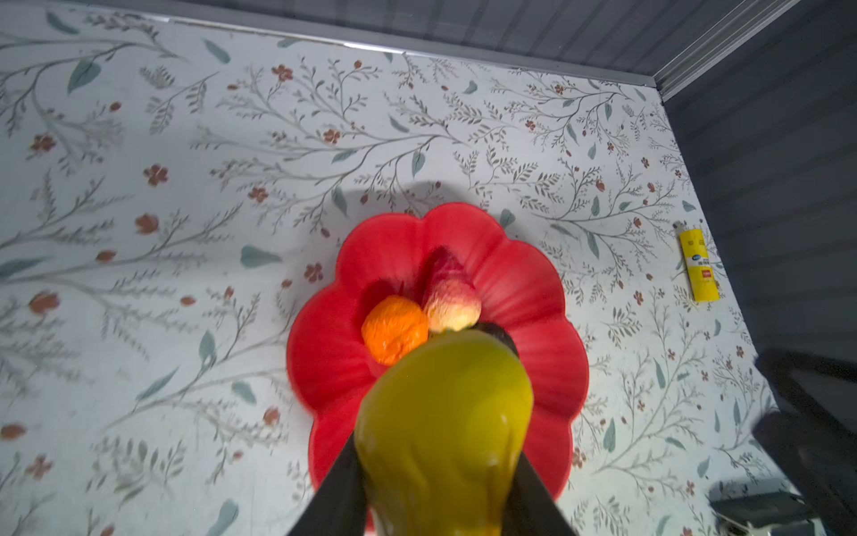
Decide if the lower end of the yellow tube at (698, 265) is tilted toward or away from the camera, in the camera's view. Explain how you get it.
Ends: lower (708, 301); upper (689, 229)
Axis, upper to lower (right, down, forward): [0.04, 0.97, -0.24]
Result: toward the camera
